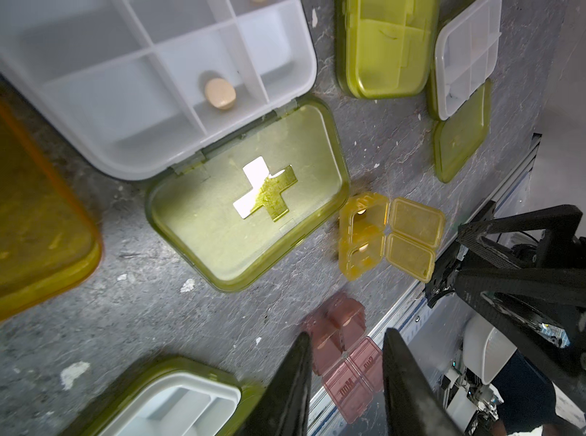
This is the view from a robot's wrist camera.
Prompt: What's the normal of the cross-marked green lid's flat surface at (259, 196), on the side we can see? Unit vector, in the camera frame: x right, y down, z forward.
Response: [0.50, 0.40, -0.77]

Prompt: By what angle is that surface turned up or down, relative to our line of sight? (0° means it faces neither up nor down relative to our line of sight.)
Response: down by 21°

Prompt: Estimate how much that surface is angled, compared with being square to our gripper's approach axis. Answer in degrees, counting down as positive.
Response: 3

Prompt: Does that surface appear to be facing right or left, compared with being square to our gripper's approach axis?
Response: right

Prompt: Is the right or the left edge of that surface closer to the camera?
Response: the left edge

